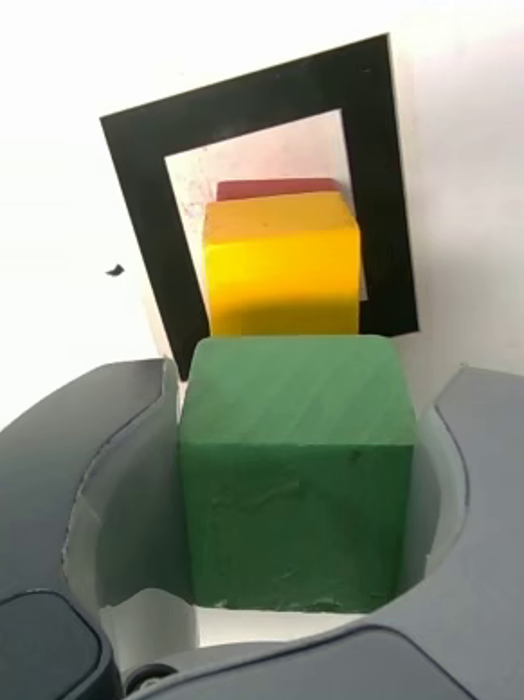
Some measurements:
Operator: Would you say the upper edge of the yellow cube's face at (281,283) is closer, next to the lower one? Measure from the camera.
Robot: Yes.
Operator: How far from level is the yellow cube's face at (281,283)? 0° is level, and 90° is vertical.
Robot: 4°.
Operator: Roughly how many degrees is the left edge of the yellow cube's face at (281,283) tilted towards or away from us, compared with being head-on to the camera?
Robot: 2° towards.
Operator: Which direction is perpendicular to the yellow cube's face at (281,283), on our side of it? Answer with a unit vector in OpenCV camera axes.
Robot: x=0.00, y=0.40, z=-0.92
